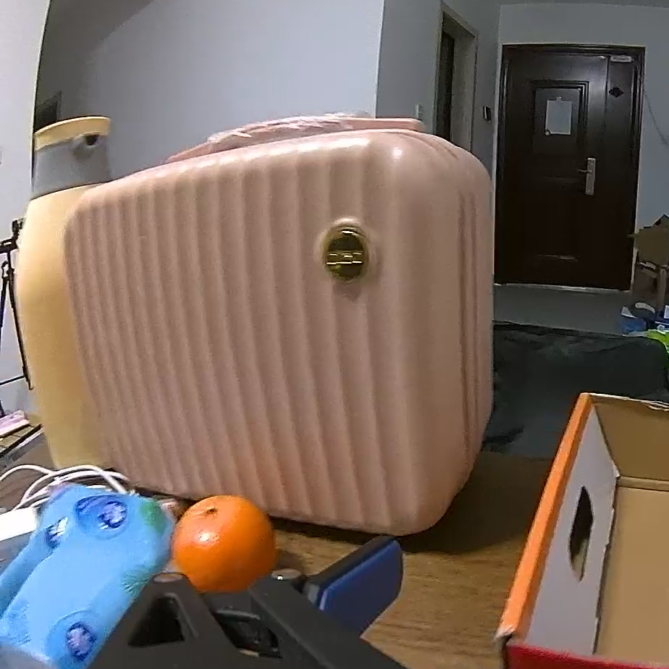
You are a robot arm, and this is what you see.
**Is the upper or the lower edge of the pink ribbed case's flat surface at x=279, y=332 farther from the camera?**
the lower edge

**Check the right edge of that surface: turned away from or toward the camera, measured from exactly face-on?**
toward the camera

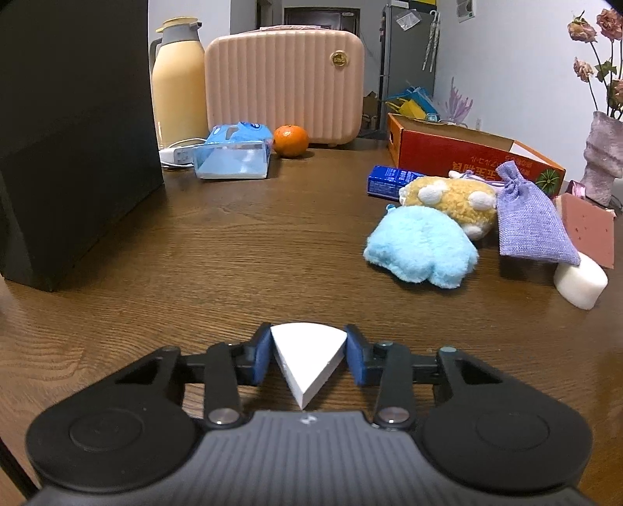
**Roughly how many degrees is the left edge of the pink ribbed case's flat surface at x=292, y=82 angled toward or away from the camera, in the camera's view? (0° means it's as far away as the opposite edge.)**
7° away from the camera

